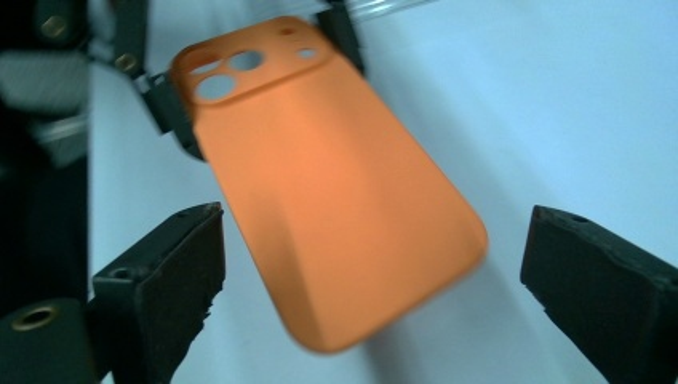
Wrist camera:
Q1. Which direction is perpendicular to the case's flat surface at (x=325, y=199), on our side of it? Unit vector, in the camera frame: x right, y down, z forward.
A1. (-0.02, -0.48, -0.88)

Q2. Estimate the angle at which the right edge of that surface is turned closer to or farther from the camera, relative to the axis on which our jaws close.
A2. Closer by 2 degrees.

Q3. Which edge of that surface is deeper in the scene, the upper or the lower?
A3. Upper.

